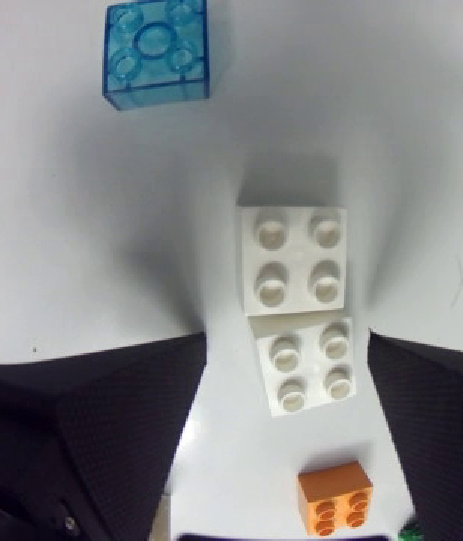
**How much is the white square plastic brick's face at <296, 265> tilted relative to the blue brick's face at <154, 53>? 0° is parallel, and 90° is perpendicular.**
4°.

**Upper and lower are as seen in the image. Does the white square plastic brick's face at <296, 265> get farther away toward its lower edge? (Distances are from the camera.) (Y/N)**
Y

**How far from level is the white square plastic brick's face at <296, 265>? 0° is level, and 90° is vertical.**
2°.

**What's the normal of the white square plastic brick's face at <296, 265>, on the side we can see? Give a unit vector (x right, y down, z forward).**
(0.05, 0.21, -0.98)

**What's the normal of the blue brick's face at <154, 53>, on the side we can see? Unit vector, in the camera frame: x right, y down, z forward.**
(0.06, 0.26, -0.96)

